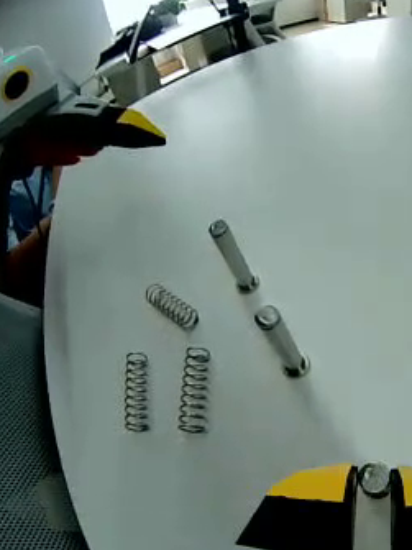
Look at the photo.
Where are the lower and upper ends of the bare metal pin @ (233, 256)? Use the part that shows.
(251, 291) and (215, 221)
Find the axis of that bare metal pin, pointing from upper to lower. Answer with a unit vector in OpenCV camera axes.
[0.41, 0.60, 0.68]
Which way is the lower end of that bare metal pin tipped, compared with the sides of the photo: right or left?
Right.
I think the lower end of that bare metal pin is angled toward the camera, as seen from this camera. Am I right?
No.
